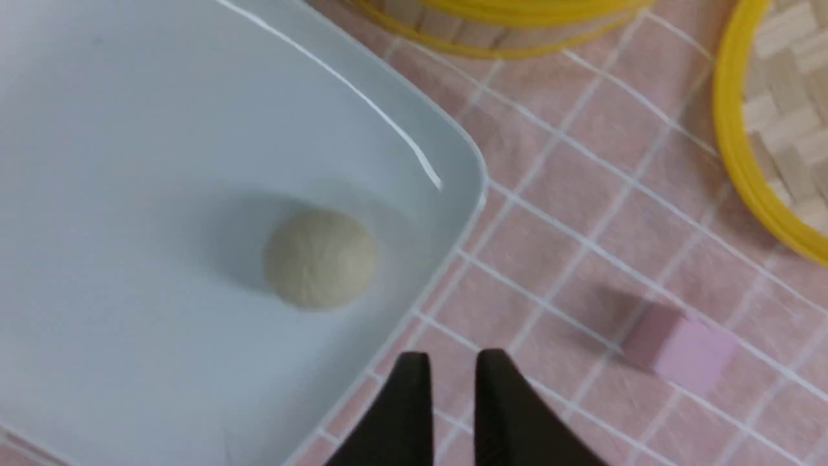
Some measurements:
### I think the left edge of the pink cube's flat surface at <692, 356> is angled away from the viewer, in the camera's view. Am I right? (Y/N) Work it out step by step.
Normal (right, down, forward): (0.08, 0.06, -0.99)
Result: N

